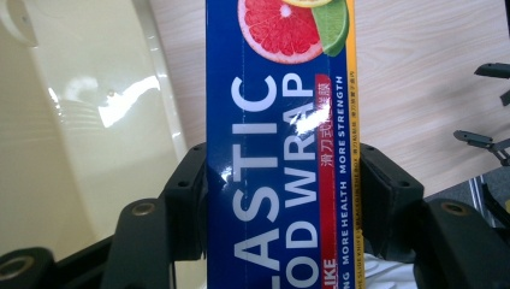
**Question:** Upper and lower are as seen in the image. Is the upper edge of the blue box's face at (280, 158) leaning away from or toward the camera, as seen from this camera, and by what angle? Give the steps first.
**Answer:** Normal (right, down, forward): [0.04, -0.07, -1.00]
Result: away by 1 degree

